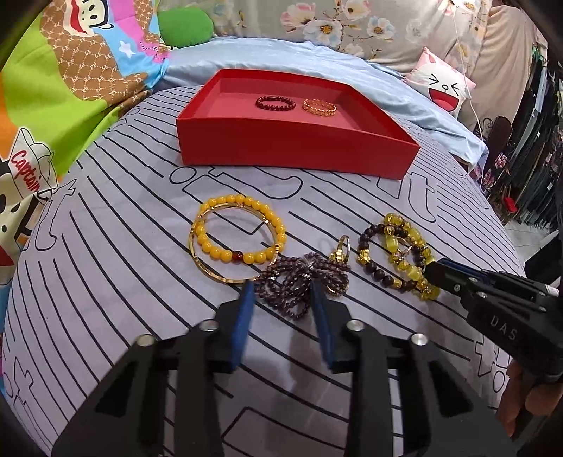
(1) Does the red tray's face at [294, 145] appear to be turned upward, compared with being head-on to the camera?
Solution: no
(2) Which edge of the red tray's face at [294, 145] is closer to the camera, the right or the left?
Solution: left
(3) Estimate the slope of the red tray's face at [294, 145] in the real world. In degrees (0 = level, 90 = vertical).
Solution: 89°
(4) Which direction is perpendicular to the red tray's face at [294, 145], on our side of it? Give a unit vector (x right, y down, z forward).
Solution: x=0.09, y=0.81, z=-0.57
